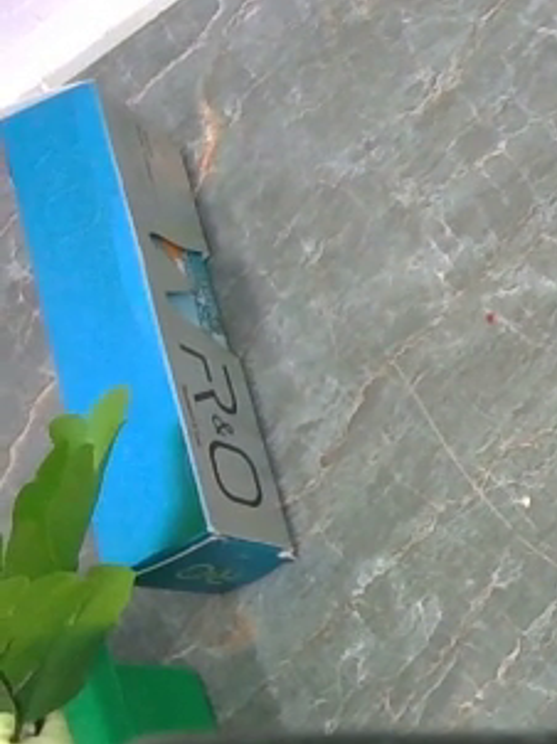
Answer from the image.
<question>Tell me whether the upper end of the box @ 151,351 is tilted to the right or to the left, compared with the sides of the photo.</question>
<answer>to the left</answer>
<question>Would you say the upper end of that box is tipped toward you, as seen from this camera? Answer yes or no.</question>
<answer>no</answer>
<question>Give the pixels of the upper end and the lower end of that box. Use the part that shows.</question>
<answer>66,85 and 226,589</answer>
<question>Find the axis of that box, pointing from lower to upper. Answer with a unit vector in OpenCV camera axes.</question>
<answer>x=-0.25, y=-0.86, z=0.43</answer>
